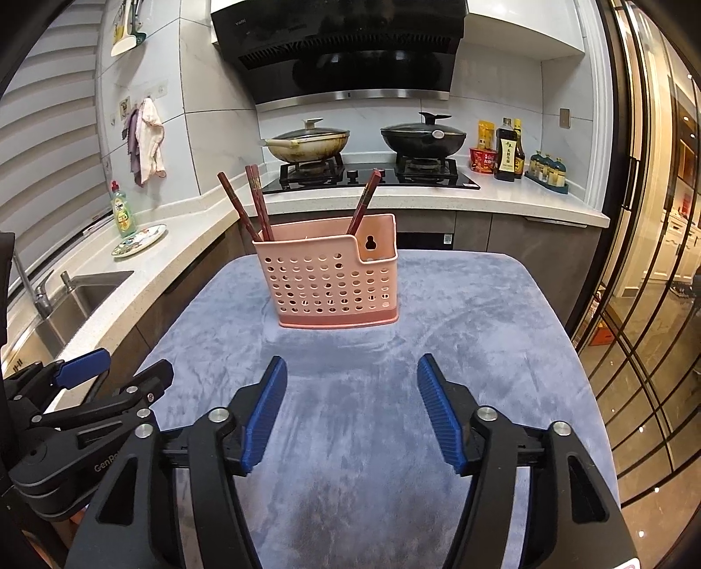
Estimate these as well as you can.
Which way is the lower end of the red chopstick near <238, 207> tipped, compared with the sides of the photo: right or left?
right

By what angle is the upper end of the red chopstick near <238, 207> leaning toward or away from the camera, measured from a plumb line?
away from the camera by 5°

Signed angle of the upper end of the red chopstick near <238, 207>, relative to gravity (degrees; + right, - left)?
-14

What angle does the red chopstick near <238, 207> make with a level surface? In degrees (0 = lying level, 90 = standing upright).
75°

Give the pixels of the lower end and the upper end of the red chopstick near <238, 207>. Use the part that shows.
<258, 242> and <219, 172>

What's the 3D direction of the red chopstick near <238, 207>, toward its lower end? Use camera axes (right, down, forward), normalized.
x=0.35, y=0.76, z=0.55

